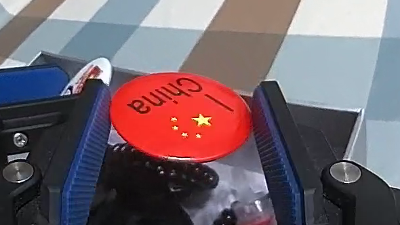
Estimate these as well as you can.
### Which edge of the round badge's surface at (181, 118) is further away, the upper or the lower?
upper

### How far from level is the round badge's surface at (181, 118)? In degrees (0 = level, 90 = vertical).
23°

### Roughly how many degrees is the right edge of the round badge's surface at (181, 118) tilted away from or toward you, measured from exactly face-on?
away by 4°

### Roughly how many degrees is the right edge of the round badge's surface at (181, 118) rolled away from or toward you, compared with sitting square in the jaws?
away by 3°

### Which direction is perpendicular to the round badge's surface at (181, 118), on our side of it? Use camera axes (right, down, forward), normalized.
(0.08, -0.72, -0.69)

